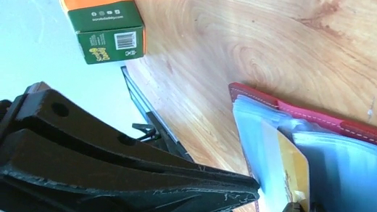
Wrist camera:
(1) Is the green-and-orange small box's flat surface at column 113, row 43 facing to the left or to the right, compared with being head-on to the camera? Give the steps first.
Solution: Normal (right, down, forward): x=0.31, y=0.90, z=-0.31
Result: to the right
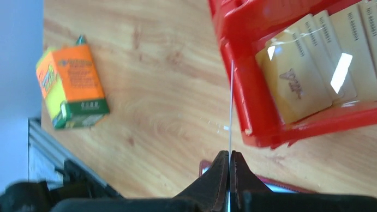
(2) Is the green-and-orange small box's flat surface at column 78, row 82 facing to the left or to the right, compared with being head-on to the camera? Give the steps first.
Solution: Normal (right, down, forward): x=0.66, y=-0.39, z=-0.64
Result: to the right
